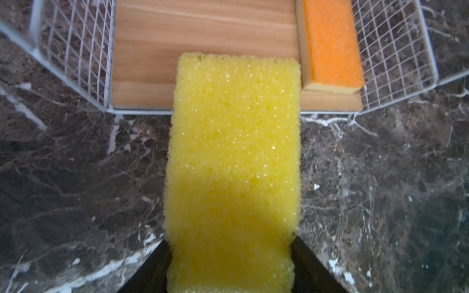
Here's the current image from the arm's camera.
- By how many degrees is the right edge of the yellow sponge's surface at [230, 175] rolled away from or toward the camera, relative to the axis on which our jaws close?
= 2 deg away
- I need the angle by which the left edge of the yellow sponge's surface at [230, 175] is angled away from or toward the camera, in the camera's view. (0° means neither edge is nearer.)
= 3 deg toward
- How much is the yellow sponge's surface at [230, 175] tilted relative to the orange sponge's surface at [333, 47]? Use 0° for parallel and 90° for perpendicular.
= 11 deg
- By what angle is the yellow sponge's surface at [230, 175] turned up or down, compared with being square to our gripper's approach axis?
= 33 deg up
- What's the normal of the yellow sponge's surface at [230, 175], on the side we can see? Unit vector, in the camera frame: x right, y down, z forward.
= (0.07, -0.09, -0.99)
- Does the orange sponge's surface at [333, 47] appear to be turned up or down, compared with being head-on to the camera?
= Up
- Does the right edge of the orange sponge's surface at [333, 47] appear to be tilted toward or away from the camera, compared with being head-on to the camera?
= Away
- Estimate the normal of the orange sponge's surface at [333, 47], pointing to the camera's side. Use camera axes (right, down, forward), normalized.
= (0.25, -0.13, -0.96)
